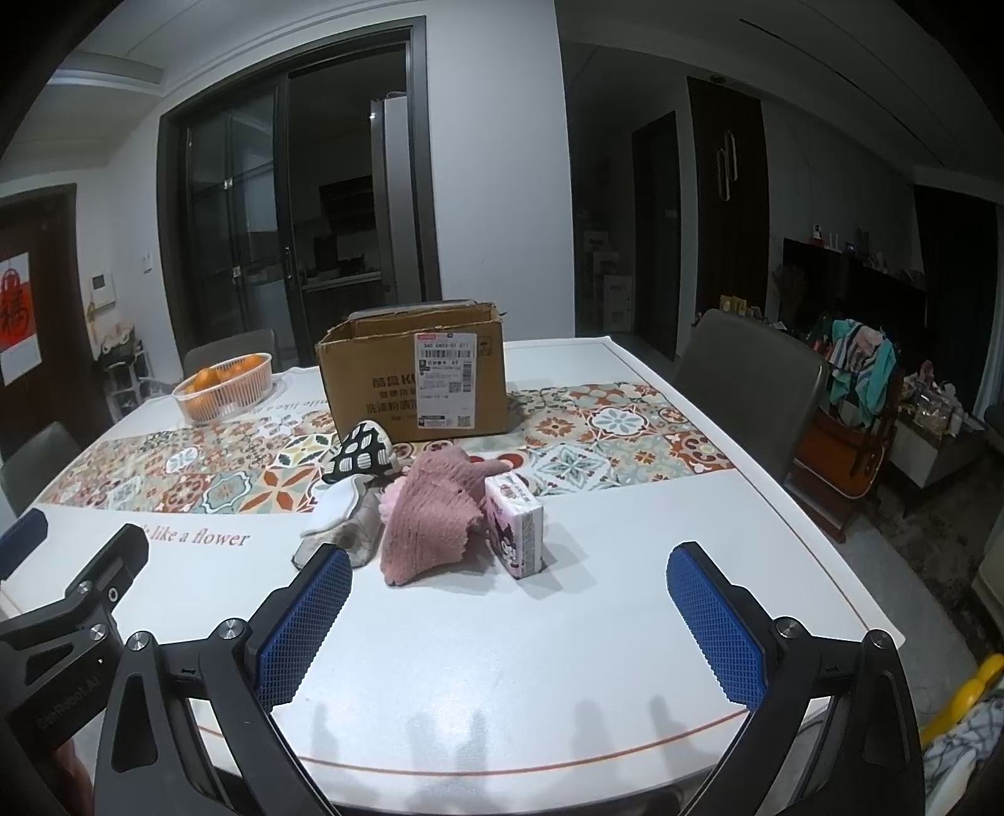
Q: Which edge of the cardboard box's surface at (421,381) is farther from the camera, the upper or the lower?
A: Lower.
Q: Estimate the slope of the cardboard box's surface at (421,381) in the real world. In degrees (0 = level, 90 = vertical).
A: 89°.
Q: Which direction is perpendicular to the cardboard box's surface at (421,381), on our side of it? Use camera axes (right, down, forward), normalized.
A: [0.08, 0.43, -0.90]
